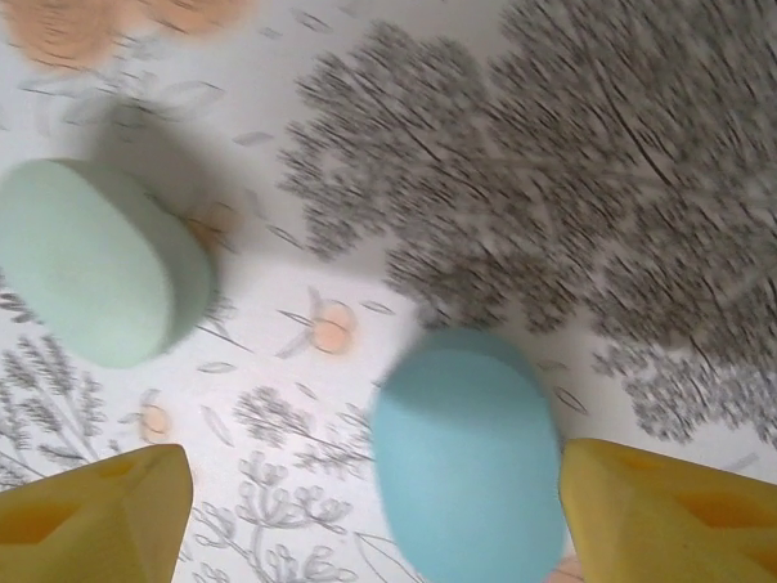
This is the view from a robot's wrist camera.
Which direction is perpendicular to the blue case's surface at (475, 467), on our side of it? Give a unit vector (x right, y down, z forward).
[-0.24, 0.19, -0.95]
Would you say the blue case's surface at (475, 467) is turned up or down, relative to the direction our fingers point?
up
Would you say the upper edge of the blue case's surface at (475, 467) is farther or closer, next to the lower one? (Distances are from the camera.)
closer
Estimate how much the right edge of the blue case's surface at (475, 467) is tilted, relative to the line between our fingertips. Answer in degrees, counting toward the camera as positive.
16
